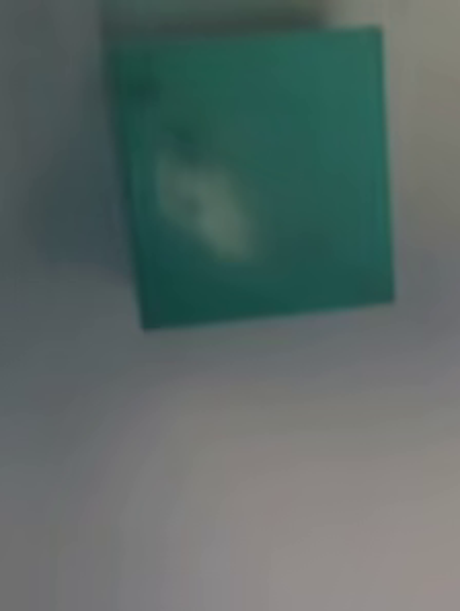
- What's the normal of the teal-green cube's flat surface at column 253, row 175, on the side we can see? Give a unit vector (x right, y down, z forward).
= x=0.13, y=0.07, z=-0.99
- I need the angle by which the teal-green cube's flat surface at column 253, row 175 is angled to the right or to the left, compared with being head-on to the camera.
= 8° right
